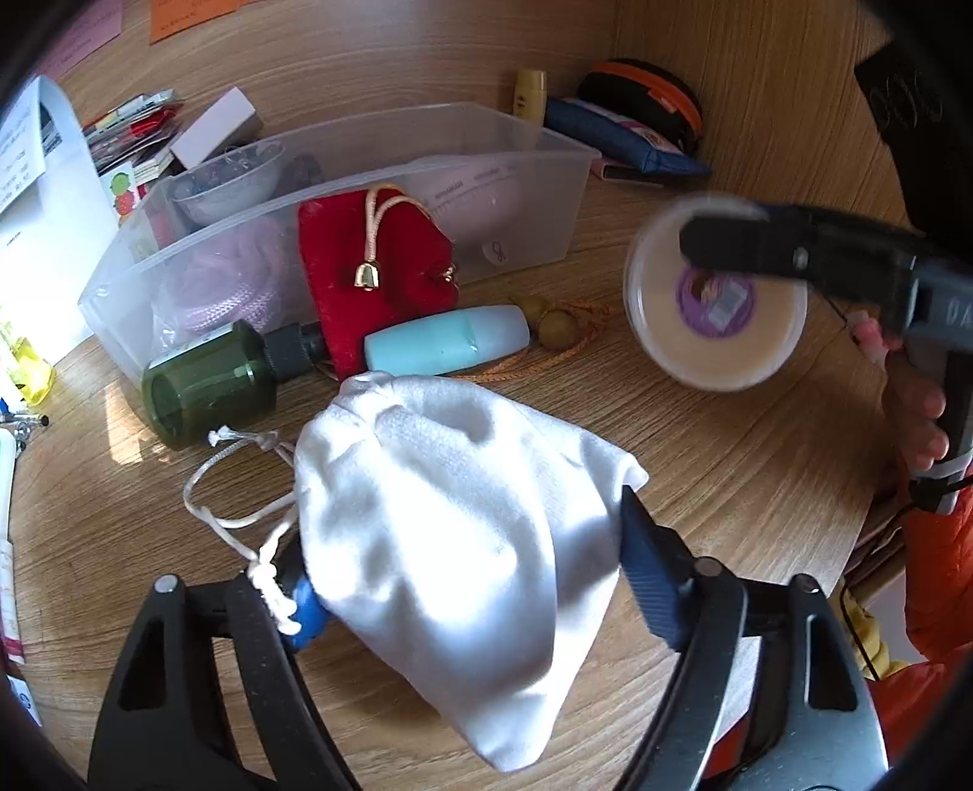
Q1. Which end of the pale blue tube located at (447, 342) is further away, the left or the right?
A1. the right end

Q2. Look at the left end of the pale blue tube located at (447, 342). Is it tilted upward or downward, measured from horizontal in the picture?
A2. downward

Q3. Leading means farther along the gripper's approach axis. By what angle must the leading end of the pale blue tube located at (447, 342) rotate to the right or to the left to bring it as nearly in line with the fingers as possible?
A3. turn it 60 degrees to the left

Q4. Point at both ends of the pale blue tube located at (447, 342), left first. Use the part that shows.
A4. (365, 362) and (529, 323)

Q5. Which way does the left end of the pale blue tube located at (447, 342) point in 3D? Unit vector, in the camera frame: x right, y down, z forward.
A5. x=-0.85, y=0.27, z=-0.46

